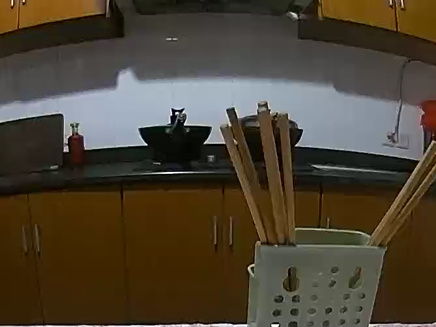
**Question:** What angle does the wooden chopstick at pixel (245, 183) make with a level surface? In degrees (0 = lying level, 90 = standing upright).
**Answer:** 60 degrees

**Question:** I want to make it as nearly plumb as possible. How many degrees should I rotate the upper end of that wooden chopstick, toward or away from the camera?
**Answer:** Turn it 25 degrees away from the camera

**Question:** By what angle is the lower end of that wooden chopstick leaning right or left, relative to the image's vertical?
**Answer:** 20 degrees right

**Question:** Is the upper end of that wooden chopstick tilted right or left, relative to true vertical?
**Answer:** Left

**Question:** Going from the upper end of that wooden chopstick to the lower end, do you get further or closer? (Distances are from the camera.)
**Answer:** Further

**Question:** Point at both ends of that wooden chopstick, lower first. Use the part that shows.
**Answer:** (265, 243) and (223, 125)

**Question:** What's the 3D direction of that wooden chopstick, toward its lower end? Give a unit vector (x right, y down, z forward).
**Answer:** x=0.33, y=0.85, z=0.41

